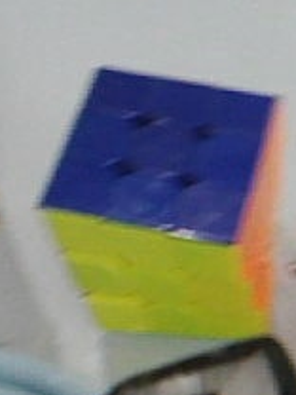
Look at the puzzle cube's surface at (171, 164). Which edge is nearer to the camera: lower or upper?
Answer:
lower
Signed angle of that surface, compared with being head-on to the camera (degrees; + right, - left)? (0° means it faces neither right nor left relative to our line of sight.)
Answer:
-8
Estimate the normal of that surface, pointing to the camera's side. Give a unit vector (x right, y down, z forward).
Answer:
[-0.12, -0.65, -0.75]
